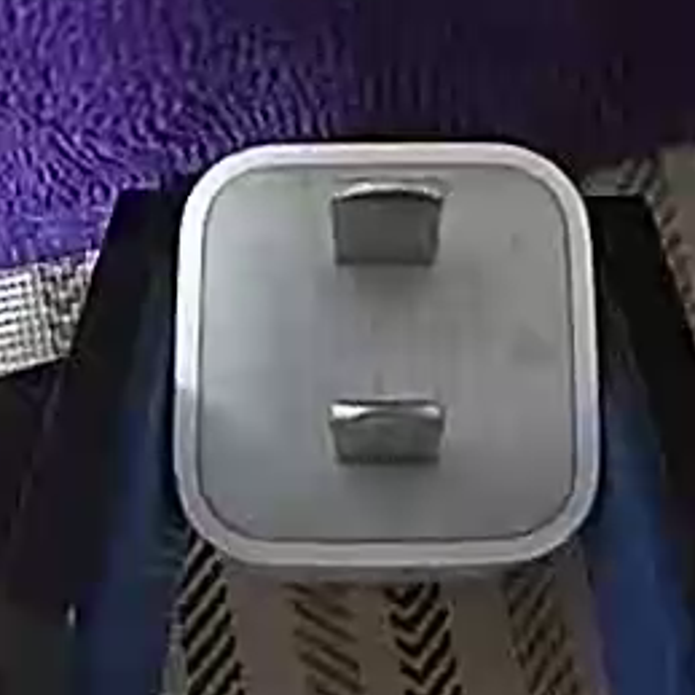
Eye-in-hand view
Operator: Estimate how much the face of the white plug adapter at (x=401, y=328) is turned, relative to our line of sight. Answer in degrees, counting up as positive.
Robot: 2
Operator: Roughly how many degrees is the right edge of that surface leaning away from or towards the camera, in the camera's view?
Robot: 7° away from the camera
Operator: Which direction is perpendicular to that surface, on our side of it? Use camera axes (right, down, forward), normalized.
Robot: (0.09, -0.02, -1.00)
